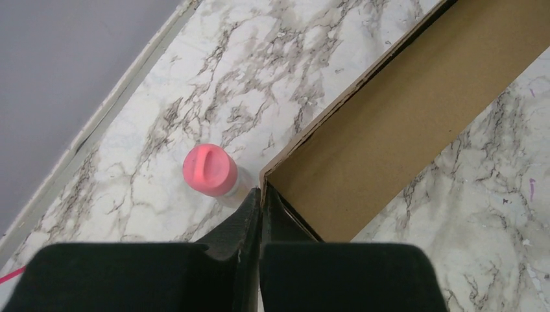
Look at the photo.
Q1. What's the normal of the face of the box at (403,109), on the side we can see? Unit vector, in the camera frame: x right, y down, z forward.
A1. (0.04, -0.04, -1.00)

